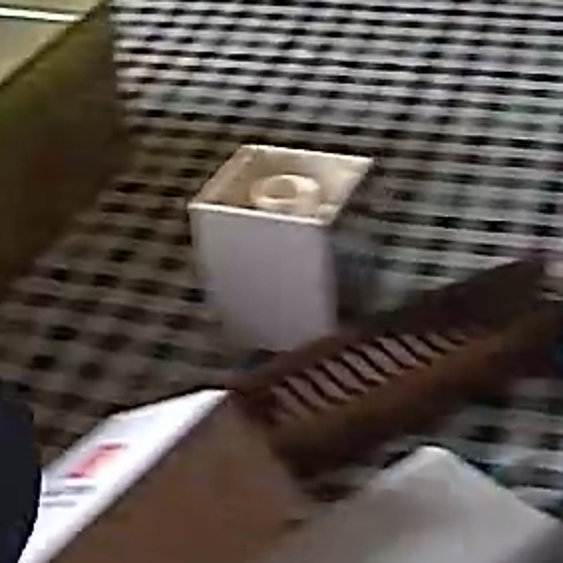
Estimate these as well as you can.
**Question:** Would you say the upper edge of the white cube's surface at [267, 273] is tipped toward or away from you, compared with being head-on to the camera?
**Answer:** toward

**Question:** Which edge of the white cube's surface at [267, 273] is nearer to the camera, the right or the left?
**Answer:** right

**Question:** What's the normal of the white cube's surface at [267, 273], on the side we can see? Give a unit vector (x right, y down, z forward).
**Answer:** (-0.39, 0.50, -0.77)

